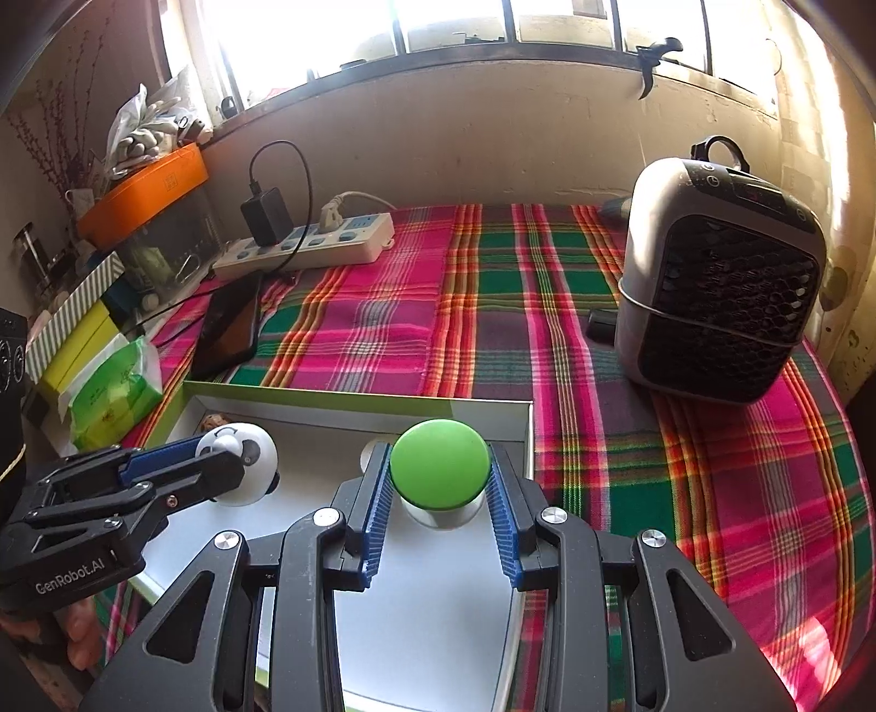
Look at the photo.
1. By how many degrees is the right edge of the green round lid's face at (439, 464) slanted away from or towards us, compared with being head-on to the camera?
6° towards us.
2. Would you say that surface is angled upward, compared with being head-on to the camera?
Yes.
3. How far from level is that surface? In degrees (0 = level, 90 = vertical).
6°.
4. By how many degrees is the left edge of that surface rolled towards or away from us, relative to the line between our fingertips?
6° away from us.
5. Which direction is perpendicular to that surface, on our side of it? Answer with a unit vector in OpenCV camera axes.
[-0.10, -0.64, -0.77]
